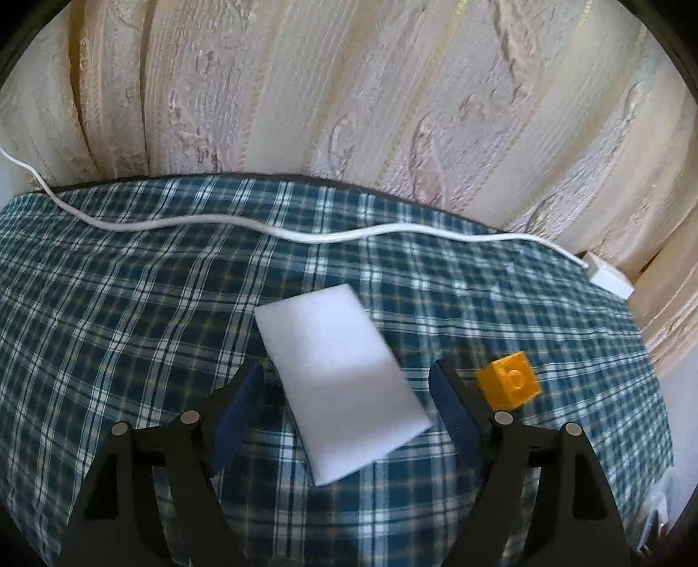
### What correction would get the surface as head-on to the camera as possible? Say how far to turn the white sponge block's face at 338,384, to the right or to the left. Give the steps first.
Normal (right, down, forward): (0.15, -0.62, -0.77)
Result: Turn it left by 7 degrees

